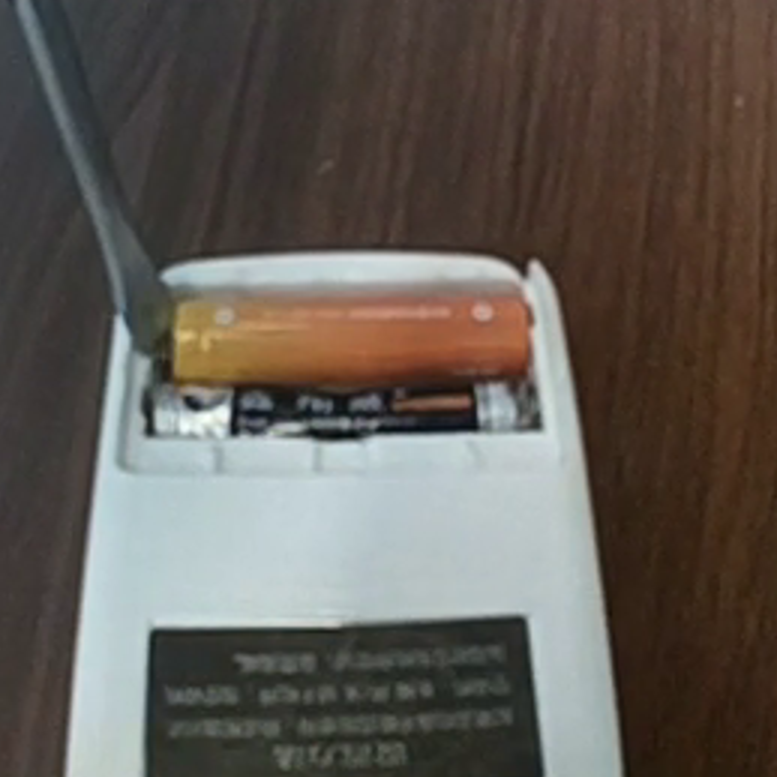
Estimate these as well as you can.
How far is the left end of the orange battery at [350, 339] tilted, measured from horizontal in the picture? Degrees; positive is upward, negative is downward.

0

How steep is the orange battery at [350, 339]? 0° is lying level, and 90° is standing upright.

35°.

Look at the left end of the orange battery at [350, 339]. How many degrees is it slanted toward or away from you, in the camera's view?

1° toward me.

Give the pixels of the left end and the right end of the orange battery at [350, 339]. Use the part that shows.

[171, 339] and [530, 339]

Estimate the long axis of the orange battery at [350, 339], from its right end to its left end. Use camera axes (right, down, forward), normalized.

(-1.00, 0.00, -0.06)

